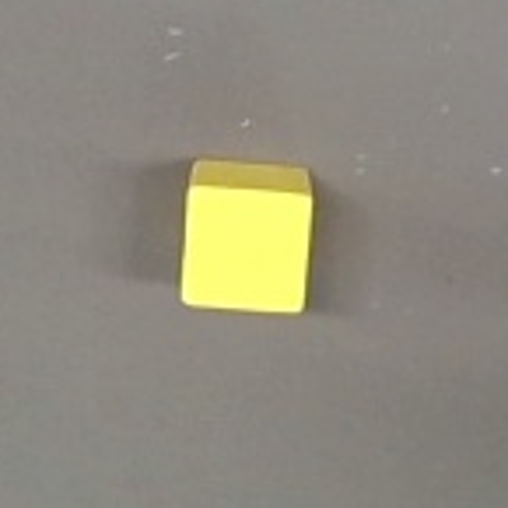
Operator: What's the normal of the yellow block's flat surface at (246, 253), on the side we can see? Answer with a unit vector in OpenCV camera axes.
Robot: (0.00, 0.26, -0.97)
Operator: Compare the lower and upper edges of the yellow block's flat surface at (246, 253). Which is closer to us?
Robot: upper
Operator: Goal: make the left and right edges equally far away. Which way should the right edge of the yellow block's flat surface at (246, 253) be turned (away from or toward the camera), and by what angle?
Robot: 0°
